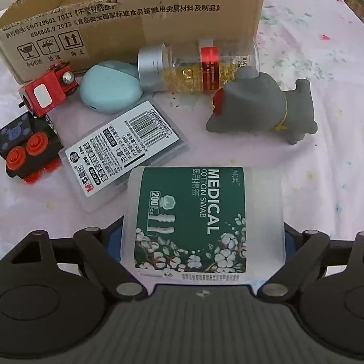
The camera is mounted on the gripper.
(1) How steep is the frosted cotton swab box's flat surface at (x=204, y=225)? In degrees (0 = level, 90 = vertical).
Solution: 3°
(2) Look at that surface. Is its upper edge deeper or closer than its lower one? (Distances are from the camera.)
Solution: deeper
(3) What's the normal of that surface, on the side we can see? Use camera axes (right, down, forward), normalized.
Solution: (-0.08, -0.37, -0.92)
